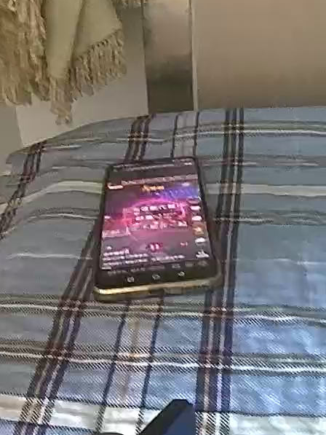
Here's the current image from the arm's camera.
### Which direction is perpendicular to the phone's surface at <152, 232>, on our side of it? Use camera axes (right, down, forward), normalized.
[-0.09, -0.84, -0.53]

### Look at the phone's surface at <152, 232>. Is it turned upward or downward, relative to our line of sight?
up

